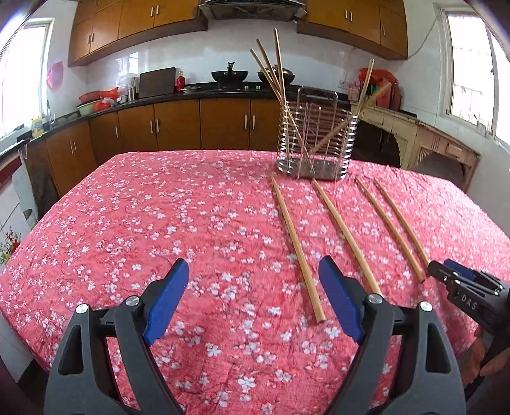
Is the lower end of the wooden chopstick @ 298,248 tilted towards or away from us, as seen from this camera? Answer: towards us
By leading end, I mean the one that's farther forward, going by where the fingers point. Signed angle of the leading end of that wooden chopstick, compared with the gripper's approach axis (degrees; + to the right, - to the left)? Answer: -5
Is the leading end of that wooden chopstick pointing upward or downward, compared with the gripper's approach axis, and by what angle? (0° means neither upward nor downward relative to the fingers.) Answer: 19° upward
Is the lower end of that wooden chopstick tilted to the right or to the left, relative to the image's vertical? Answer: to the right
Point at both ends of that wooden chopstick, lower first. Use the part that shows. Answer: 321,321 and 271,175
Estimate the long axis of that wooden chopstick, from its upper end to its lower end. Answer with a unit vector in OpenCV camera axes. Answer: (0.09, 0.56, -0.82)
